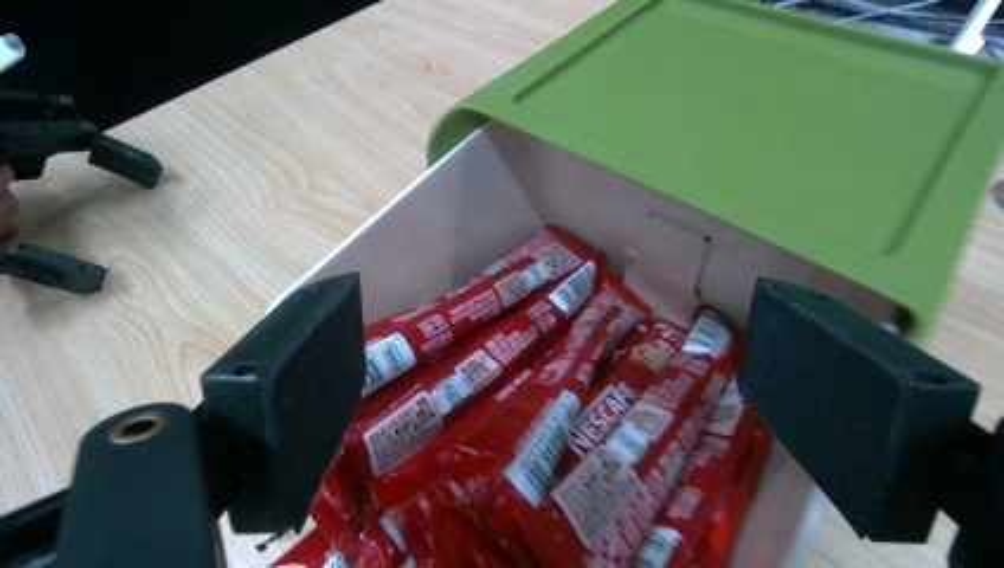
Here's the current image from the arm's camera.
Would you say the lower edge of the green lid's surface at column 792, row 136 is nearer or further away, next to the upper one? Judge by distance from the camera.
nearer
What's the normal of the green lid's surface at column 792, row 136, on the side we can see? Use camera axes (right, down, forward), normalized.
[-0.08, -0.64, -0.77]
